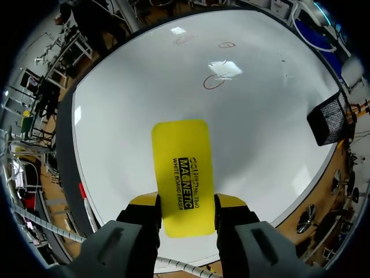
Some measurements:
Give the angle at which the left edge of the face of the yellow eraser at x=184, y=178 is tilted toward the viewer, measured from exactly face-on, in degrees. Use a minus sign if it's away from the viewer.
-1
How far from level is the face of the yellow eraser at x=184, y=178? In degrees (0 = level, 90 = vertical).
8°
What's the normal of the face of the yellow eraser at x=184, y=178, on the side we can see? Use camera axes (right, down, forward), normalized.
(-0.02, -0.18, -0.98)
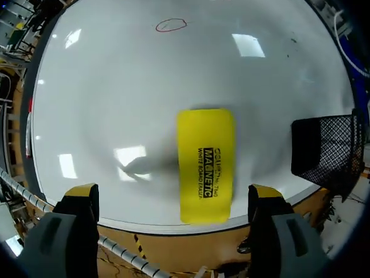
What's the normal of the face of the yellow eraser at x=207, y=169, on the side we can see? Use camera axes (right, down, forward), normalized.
(-0.05, 0.03, -1.00)
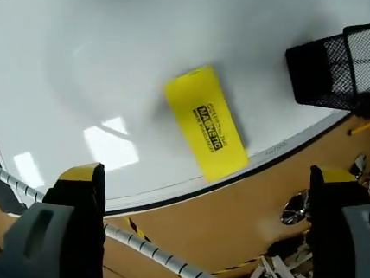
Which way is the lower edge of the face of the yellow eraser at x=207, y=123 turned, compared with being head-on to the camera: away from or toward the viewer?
away
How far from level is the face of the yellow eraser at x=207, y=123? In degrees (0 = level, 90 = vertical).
2°
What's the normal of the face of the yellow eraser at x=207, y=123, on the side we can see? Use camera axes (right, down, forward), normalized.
(0.01, 0.30, -0.95)
